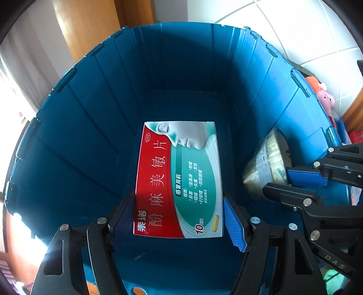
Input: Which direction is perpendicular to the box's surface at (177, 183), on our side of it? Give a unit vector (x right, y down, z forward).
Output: [0.01, -0.48, -0.88]
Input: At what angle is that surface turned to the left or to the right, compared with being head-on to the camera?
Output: left by 1°
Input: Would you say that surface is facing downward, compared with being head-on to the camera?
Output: no
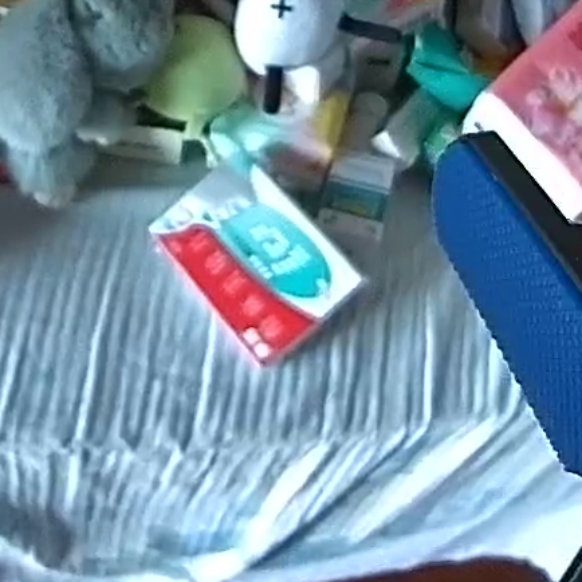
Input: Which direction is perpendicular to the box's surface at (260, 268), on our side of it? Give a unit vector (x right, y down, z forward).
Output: [-0.27, -0.08, -0.96]
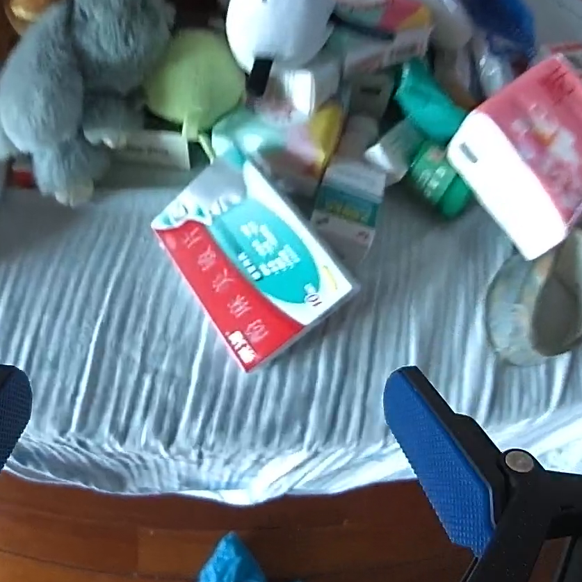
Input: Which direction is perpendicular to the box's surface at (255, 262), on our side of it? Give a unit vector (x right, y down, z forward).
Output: [-0.31, -0.08, -0.95]
